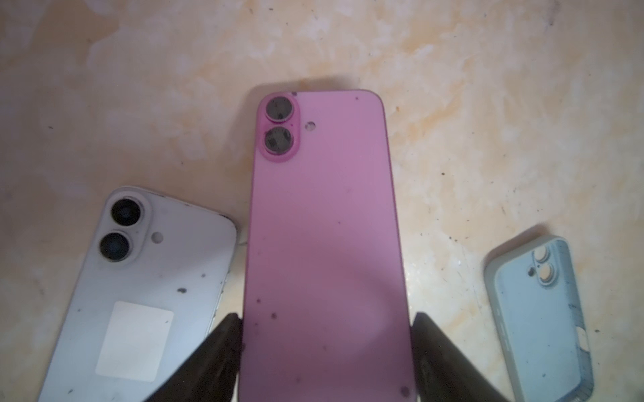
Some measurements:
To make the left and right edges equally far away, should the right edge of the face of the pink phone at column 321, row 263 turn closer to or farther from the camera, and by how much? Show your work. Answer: Normal (right, down, forward): x=-0.02, y=-0.30, z=-0.95
Result: turn it farther from the camera by 1°
